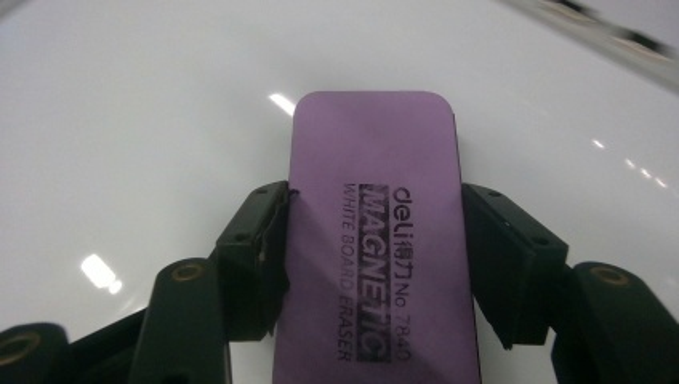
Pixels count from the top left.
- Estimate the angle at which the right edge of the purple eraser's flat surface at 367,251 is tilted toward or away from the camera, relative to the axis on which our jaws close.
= Toward by 4°
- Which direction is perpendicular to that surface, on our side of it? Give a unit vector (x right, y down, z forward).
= [-0.06, -0.29, -0.95]
